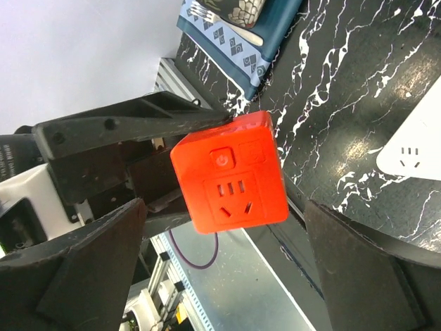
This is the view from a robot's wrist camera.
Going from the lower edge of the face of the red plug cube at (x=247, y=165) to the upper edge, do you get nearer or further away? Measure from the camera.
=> nearer
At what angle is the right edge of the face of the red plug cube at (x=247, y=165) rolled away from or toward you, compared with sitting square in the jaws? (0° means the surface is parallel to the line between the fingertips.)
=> toward me by 8 degrees
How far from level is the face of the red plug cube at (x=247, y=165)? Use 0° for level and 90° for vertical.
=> 42 degrees
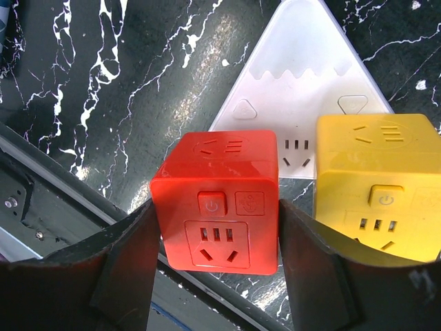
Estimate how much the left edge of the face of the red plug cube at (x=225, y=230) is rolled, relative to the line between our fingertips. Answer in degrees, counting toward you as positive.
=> -10
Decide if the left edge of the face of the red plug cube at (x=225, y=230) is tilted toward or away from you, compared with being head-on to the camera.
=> away from me
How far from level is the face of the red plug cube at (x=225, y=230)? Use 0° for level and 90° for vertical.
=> 9 degrees
